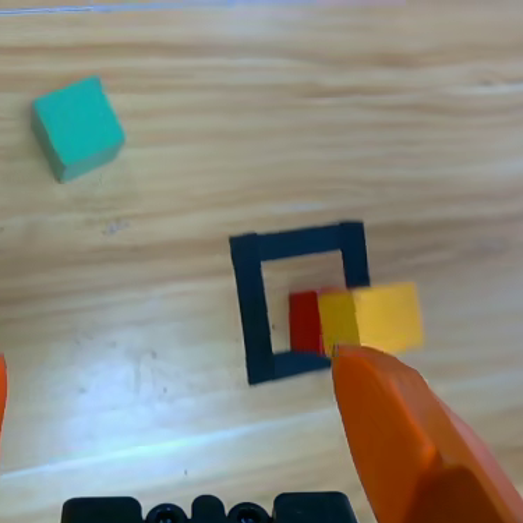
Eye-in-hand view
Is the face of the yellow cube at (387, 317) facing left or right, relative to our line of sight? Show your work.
Normal (right, down, forward): [0.40, -0.12, -0.91]
Result: Right
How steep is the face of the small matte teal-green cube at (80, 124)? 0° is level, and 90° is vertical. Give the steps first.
Normal (right, down, forward): [0.41, -0.08, -0.91]
Up: [0.41, -0.09, -0.91]
Result: 0 degrees
